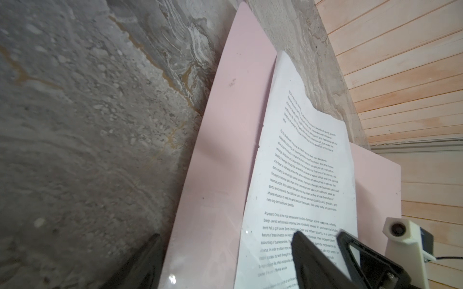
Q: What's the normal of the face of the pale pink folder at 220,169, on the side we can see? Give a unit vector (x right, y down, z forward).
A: (0.63, -0.08, -0.77)
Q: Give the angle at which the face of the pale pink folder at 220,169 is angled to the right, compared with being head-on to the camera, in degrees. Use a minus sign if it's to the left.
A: 35
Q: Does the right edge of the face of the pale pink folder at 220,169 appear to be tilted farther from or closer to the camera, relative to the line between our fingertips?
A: farther
